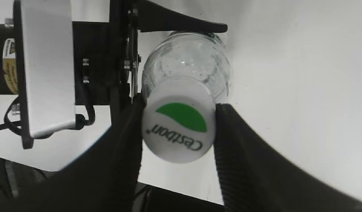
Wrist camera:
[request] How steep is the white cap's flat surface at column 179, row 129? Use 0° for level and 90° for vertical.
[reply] 11°
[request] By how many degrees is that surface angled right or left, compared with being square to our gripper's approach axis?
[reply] 7° left
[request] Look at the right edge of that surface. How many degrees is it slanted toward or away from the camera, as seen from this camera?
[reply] 7° toward the camera
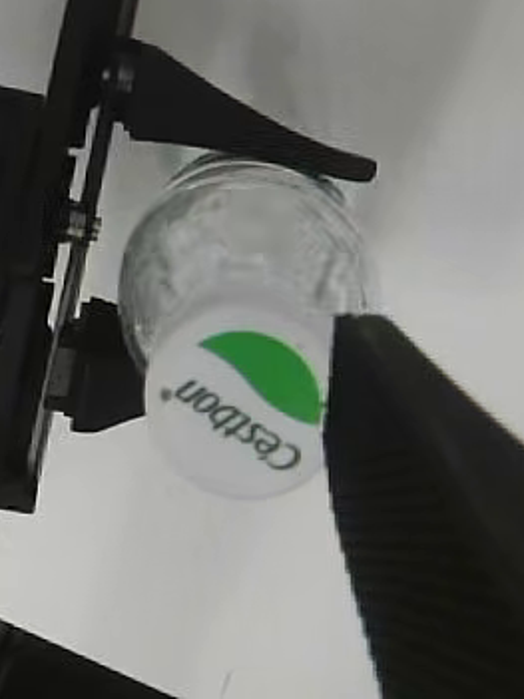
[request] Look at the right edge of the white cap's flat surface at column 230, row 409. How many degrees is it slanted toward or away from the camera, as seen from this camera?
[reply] 4° toward the camera
